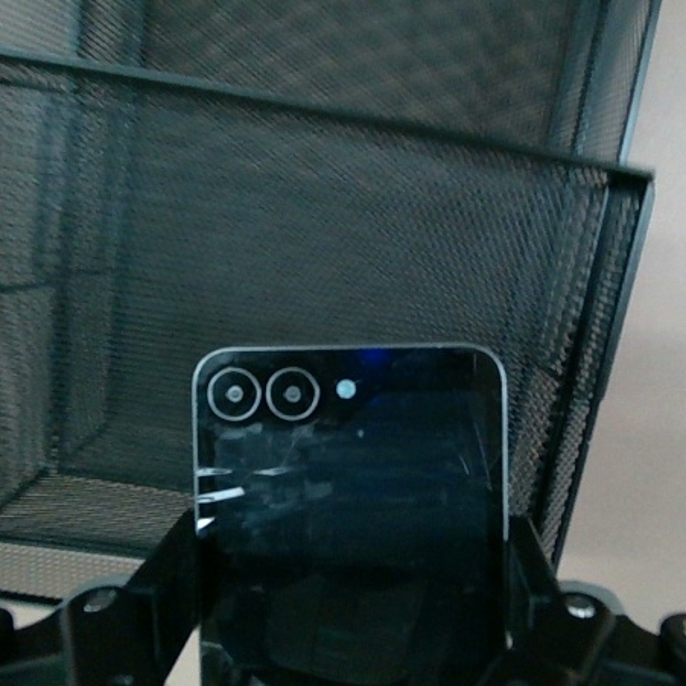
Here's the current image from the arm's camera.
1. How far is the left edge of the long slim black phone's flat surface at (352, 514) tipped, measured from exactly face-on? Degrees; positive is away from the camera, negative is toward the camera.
4
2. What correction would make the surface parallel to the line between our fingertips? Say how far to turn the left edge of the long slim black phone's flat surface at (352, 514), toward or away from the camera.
0°.
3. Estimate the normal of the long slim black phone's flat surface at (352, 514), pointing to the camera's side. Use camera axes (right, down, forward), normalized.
(-0.09, 0.03, -1.00)
